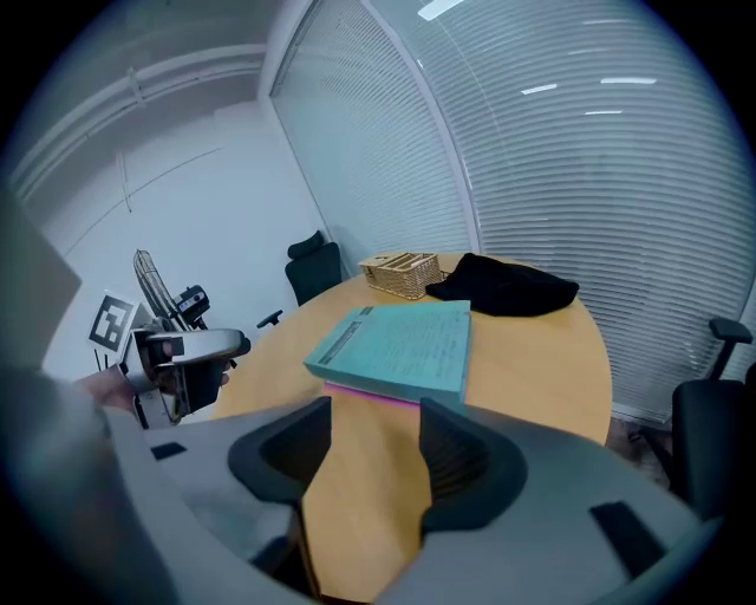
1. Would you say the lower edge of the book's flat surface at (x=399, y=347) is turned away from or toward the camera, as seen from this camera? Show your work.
Normal (right, down, forward): [-0.35, -0.84, -0.42]
Result: toward
